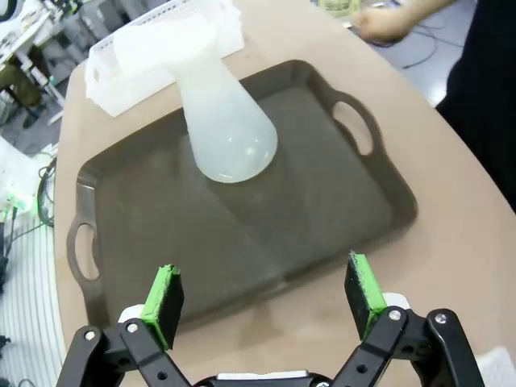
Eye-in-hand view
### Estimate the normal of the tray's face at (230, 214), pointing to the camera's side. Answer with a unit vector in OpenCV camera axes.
(-0.23, -0.43, -0.87)

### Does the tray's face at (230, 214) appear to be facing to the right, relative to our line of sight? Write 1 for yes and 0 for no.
0

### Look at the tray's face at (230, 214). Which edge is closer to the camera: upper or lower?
The lower edge.

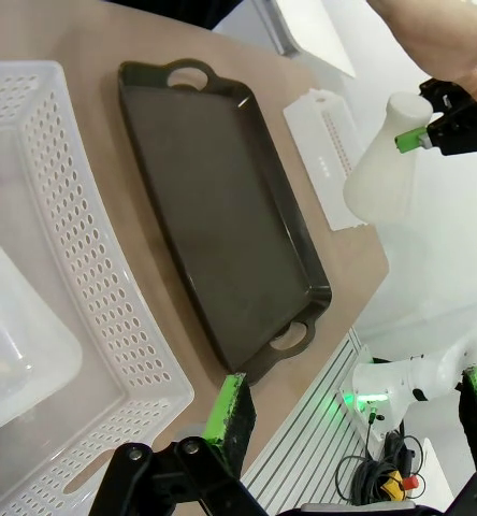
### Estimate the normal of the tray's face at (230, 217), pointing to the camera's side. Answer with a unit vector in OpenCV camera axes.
(0.74, -0.29, -0.61)

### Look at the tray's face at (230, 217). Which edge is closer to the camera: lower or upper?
The lower edge.

